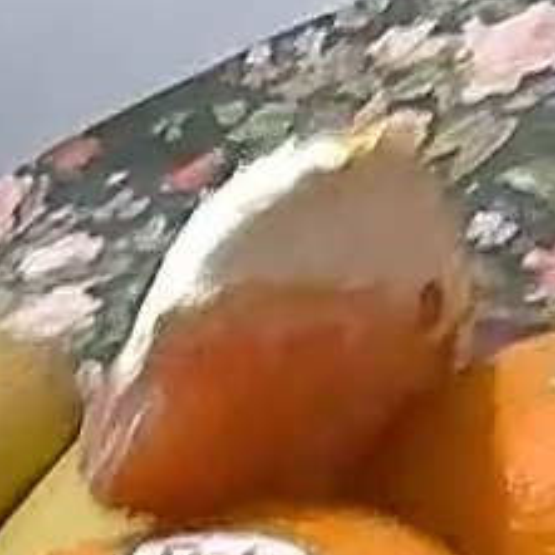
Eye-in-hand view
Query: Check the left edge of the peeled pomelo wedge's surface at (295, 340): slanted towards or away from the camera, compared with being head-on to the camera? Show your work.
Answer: Normal (right, down, forward): (0.76, 0.45, -0.47)
Result: towards the camera
